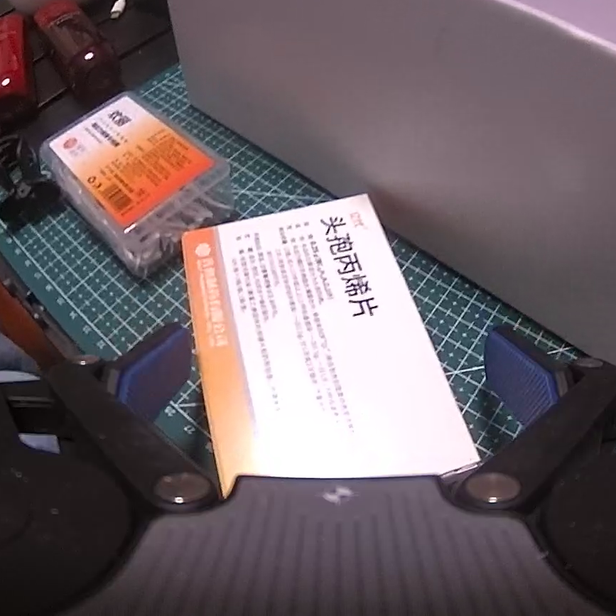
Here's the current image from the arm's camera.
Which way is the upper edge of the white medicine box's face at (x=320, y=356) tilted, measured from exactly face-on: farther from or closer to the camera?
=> farther from the camera
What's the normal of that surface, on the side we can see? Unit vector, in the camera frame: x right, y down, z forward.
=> [-0.05, -0.53, -0.85]
